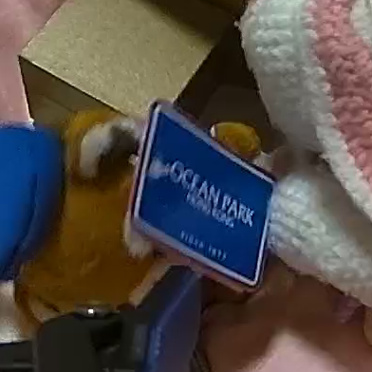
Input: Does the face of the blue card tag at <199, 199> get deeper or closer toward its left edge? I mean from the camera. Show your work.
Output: Normal (right, down, forward): x=0.71, y=-0.06, z=-0.71
Result: Closer.
